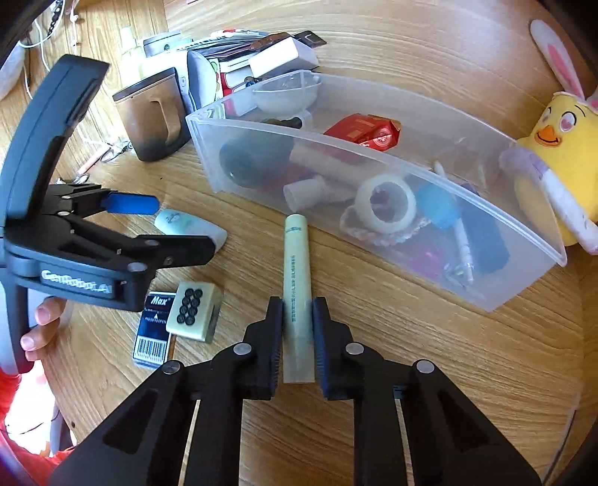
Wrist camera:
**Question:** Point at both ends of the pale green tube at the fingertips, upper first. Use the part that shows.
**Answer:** (295, 214) and (299, 383)

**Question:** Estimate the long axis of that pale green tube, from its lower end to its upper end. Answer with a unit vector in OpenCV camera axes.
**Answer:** (-0.03, -0.78, 0.63)

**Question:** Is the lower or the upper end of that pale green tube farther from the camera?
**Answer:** Upper

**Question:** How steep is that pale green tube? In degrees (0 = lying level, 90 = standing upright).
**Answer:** 1 deg

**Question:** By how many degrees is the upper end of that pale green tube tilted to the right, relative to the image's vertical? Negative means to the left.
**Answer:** -2

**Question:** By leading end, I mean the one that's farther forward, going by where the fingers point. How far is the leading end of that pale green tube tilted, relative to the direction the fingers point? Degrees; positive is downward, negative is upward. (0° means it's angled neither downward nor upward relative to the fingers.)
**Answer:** -38

